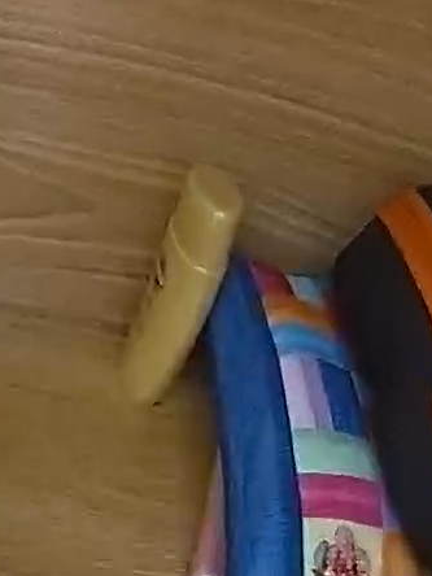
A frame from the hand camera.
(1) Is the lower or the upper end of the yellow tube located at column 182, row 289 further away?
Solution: lower
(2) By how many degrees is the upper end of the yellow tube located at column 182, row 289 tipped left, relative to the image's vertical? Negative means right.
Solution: -21
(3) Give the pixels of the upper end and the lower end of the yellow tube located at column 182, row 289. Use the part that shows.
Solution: column 222, row 171 and column 135, row 403
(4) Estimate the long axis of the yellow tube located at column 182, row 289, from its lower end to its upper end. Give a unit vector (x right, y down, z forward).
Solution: [0.34, -0.79, -0.51]
